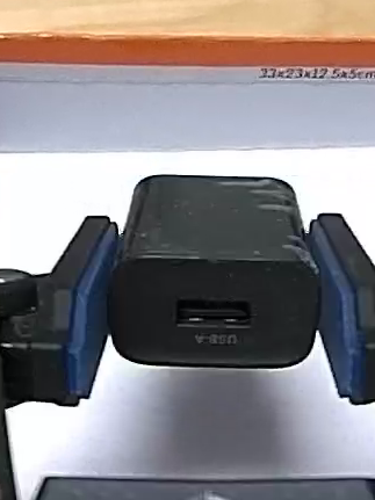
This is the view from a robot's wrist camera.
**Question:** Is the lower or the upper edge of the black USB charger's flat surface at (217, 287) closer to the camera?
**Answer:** upper

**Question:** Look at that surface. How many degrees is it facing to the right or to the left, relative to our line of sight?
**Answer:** 2° left

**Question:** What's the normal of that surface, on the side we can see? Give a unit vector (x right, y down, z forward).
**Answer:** x=-0.07, y=0.35, z=-0.93

